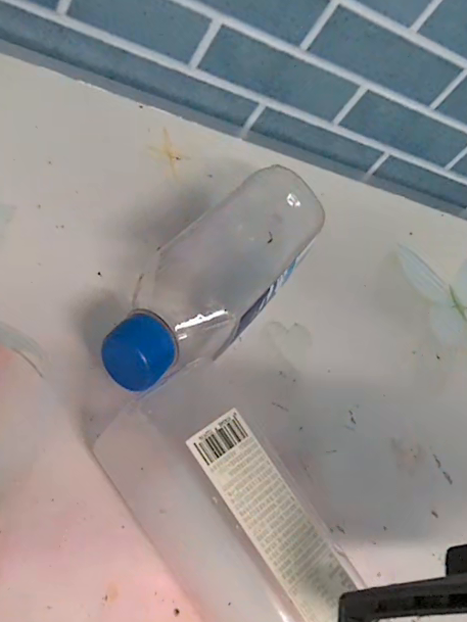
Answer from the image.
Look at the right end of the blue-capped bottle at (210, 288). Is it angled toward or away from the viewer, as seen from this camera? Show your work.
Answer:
Ends: right (316, 196); left (110, 376)
Axis, left to right (right, down, forward): (0.62, -0.52, 0.59)
Result: Away.
